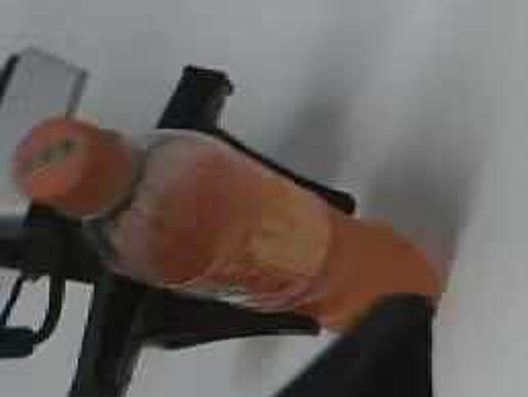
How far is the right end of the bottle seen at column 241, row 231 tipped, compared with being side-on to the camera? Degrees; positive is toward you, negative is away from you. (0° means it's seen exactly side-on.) -48
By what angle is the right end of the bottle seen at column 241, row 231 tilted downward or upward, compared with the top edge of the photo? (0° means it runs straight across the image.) downward by 20°
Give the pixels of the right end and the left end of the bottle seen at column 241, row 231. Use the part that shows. column 436, row 302 and column 18, row 149
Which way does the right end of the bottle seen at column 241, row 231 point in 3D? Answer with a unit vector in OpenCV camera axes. x=0.63, y=0.29, z=0.72
